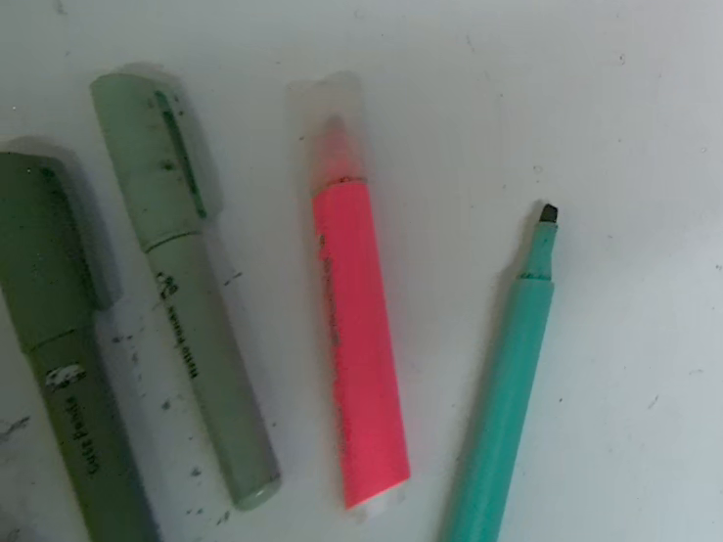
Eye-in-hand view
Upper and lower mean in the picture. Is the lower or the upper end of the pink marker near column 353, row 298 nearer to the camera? lower
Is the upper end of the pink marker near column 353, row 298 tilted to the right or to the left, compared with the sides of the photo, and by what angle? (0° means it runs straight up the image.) left by 7 deg
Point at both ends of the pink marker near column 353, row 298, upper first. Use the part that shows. column 331, row 117 and column 377, row 496
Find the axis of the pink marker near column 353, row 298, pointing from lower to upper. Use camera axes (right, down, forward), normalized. (-0.22, -0.95, 0.21)
